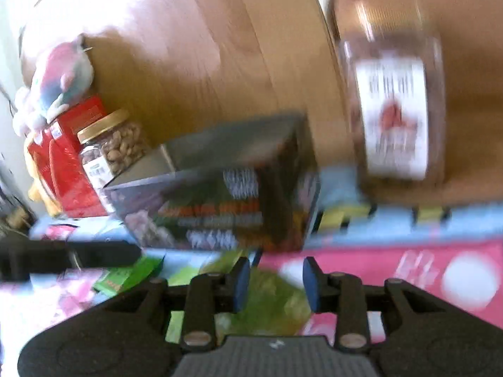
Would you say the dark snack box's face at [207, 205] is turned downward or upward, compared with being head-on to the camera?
down
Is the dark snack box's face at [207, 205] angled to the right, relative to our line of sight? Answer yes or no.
no
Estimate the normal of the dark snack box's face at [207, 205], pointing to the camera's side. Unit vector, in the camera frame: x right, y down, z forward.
[-0.33, 0.47, -0.81]
